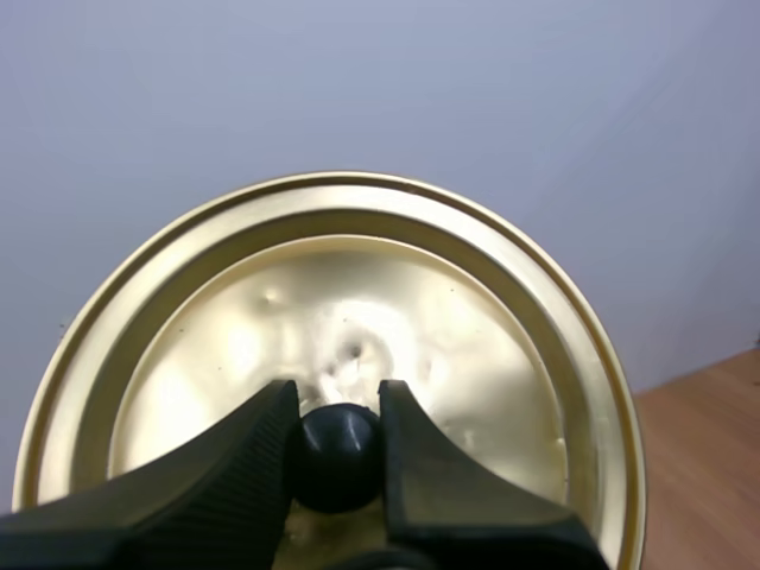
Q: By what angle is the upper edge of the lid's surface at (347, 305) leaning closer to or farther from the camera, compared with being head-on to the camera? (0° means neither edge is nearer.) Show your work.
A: Normal (right, down, forward): [0.04, -0.24, -0.97]
Result: 12° farther from the camera
